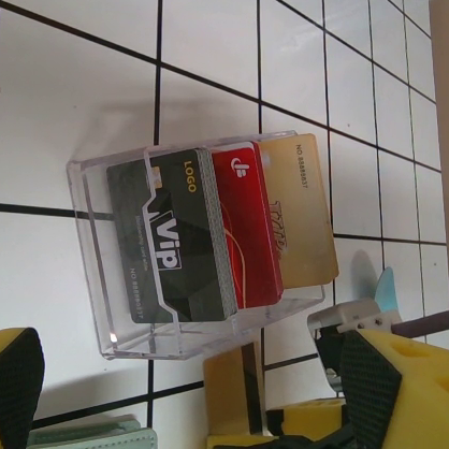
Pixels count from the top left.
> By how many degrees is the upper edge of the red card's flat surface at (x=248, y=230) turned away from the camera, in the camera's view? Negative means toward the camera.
-6
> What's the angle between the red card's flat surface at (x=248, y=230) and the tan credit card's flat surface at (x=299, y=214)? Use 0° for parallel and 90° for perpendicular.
7°
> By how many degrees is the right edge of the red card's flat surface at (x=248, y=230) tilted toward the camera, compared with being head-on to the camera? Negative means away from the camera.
-4
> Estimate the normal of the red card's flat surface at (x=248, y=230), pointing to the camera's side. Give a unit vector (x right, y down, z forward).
[0.01, 0.10, -1.00]
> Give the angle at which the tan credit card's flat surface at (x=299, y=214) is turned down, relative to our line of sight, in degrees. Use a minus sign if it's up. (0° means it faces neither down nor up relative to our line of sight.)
4
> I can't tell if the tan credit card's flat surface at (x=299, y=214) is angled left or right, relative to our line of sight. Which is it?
right
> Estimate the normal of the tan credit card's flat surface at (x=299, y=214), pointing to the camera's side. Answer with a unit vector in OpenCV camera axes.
[0.13, 0.09, -0.99]
